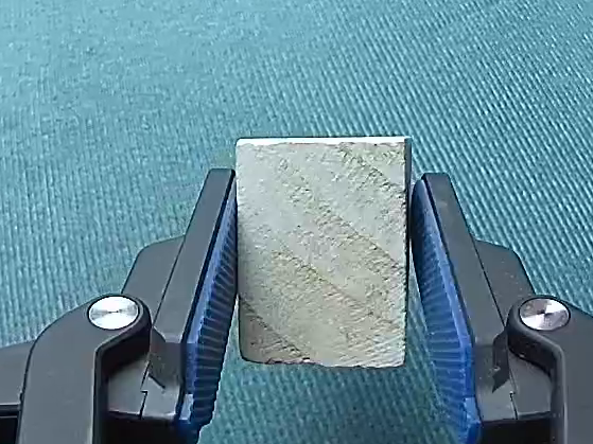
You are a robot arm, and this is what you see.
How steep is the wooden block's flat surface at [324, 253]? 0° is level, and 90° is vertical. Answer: 26°
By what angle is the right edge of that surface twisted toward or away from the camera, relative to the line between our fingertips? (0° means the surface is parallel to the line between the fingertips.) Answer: Toward by 9°
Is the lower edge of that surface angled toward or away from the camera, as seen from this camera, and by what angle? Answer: Away by 3°
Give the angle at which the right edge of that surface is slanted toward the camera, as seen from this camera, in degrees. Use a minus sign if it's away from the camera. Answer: 8
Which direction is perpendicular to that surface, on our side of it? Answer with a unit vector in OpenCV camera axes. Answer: [-0.18, 0.00, -0.98]
